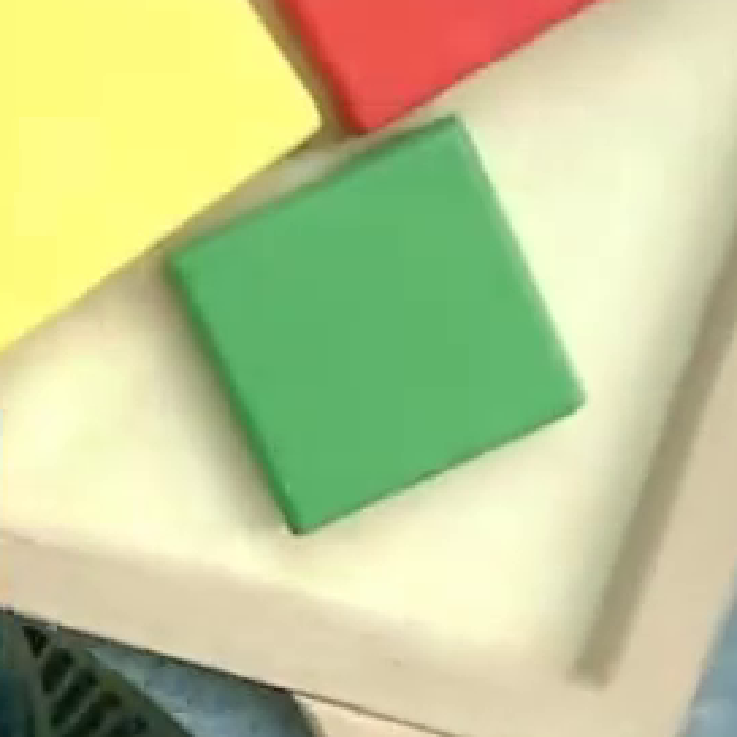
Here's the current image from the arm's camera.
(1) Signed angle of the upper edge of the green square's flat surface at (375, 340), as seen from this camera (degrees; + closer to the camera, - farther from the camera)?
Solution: 6
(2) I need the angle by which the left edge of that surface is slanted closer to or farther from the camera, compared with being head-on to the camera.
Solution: closer to the camera by 11 deg
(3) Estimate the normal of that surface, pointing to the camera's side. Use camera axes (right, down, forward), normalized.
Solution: [0.18, 0.13, -0.97]
